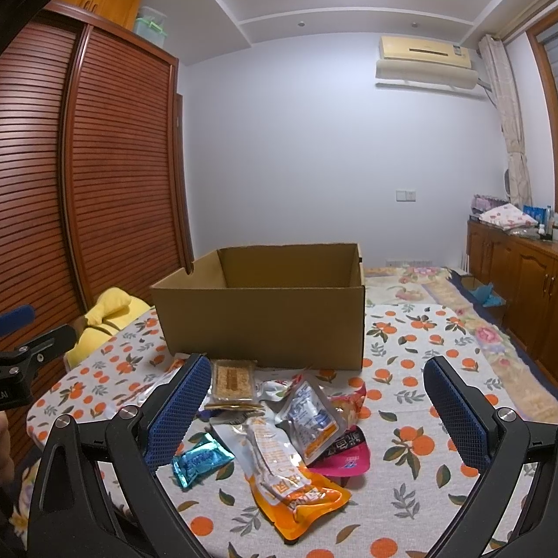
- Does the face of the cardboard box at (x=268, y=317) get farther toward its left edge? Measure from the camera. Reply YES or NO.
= YES
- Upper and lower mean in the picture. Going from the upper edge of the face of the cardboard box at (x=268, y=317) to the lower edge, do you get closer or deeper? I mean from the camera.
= deeper
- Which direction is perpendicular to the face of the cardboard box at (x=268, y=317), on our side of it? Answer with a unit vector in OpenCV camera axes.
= x=-0.24, y=0.38, z=-0.89
